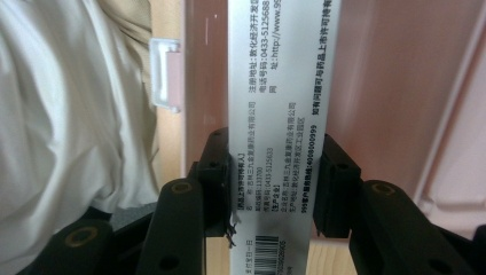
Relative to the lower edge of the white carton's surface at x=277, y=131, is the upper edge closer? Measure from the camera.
Yes
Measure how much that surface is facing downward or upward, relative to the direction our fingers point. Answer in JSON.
{"direction": "down", "degrees": 2}
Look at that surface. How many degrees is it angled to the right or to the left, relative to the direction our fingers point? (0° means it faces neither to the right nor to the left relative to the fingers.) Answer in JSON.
{"direction": "left", "degrees": 2}
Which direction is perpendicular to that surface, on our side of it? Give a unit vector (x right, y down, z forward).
(-0.03, 0.32, -0.95)
